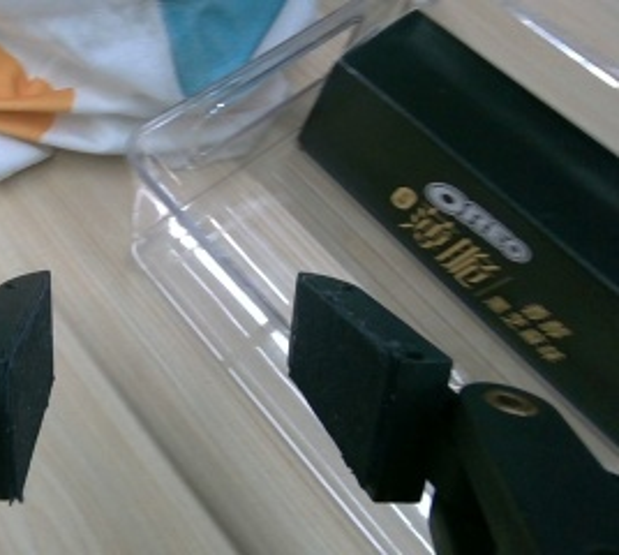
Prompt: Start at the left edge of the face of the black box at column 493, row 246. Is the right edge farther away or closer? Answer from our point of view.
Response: Closer.

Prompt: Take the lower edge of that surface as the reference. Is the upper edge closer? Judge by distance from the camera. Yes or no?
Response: Yes.

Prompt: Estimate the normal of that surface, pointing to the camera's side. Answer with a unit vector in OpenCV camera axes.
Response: [-0.67, 0.55, -0.50]

